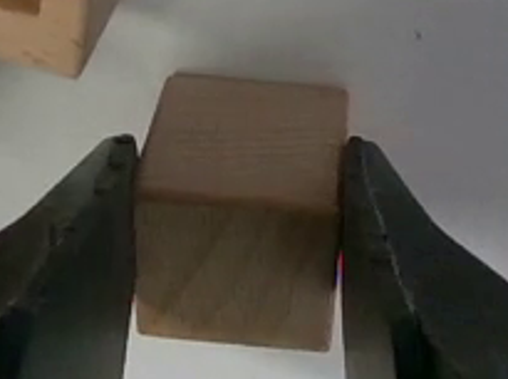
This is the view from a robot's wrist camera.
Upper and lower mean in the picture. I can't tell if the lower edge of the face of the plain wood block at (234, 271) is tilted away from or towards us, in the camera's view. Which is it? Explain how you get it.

Normal (right, down, forward): (-0.07, 0.62, -0.78)
Result: Away.

